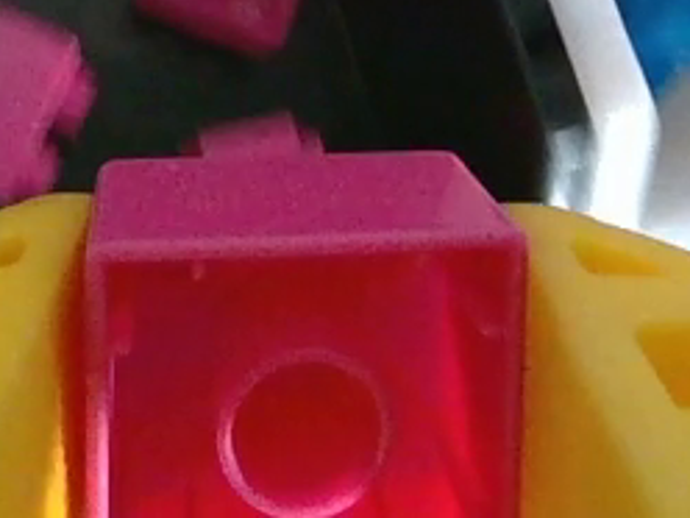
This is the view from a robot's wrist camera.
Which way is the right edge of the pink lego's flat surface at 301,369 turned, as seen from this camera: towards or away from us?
Away from us
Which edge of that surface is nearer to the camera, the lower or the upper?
The upper edge
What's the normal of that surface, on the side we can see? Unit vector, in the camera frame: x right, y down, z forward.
[0.17, 0.38, -0.91]
